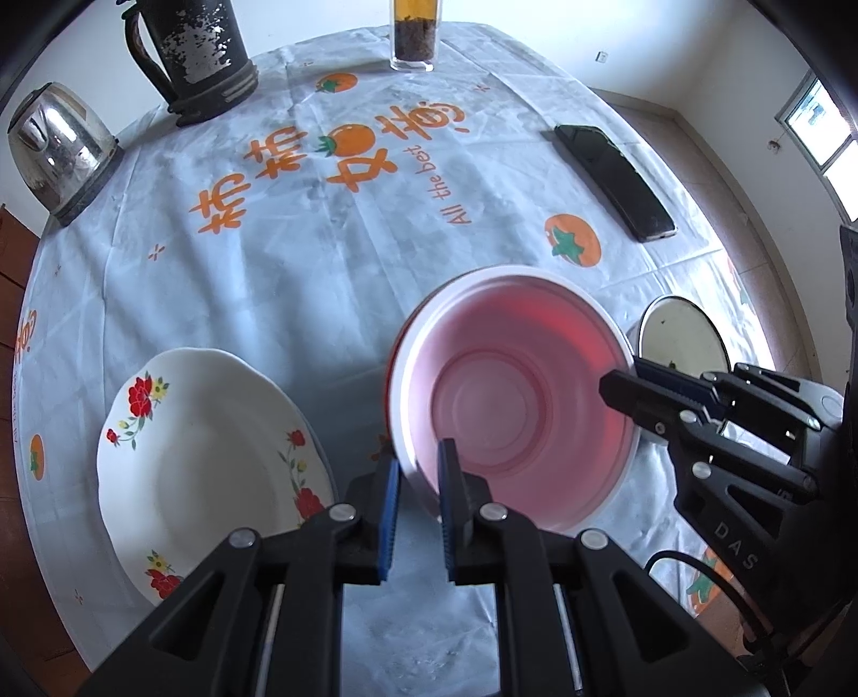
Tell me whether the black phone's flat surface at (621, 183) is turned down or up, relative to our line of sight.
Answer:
Up.
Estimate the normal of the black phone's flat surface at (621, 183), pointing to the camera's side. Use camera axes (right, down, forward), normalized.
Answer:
x=0.06, y=-0.26, z=-0.96
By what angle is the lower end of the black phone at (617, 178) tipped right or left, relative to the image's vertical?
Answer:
39° right.
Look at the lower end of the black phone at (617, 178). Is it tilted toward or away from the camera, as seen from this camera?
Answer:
Toward.
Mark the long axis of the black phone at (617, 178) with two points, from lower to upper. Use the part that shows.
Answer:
(663, 243) and (563, 119)
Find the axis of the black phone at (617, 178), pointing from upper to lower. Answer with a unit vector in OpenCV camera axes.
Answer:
x=0.40, y=0.89, z=-0.22
